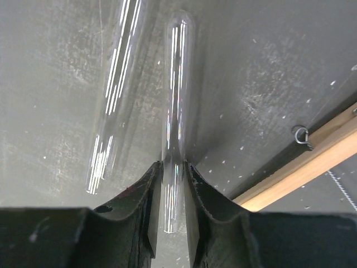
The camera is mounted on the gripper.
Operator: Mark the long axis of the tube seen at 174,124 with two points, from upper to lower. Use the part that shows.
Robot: 178,10 and 171,232
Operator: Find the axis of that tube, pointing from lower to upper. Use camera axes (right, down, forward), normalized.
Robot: [0.04, -0.88, -0.47]
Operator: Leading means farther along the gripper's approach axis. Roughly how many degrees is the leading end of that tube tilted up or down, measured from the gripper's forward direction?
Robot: Up by 68 degrees.
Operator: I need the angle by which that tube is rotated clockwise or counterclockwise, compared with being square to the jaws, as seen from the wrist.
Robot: Clockwise by 2 degrees.
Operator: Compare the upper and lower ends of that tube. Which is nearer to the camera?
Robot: Upper.
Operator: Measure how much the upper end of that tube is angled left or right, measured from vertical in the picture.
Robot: Right by 2 degrees.
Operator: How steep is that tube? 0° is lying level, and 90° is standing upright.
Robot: 1 degree.
